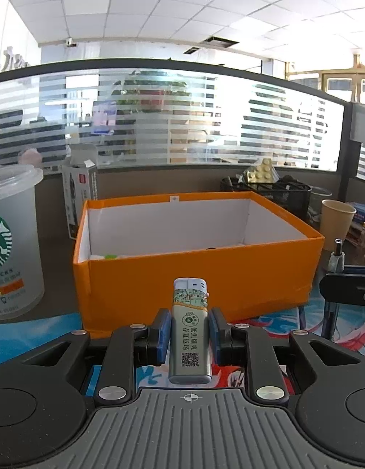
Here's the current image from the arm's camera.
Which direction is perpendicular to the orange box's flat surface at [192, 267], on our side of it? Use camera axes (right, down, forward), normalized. x=0.25, y=0.39, z=-0.89
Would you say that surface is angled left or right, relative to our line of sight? Right
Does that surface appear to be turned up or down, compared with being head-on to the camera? Down
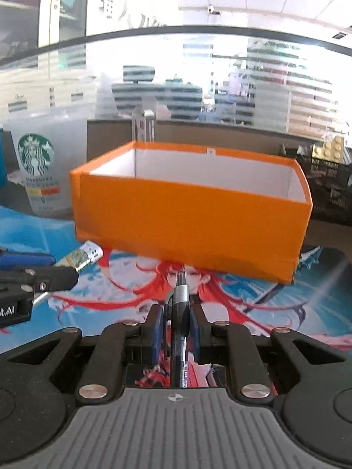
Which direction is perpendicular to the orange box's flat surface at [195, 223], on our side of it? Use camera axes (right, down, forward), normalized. x=-0.30, y=0.46, z=-0.83
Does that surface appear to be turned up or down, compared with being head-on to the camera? Down
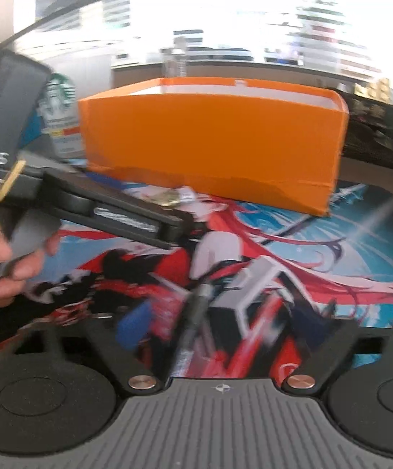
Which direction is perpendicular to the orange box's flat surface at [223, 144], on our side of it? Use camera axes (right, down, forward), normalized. x=-0.39, y=0.57, z=-0.72
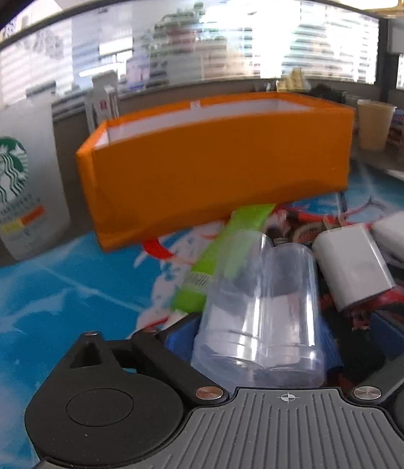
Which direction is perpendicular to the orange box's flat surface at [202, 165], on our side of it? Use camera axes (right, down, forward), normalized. x=0.22, y=0.51, z=-0.83
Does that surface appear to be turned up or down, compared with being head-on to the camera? Down
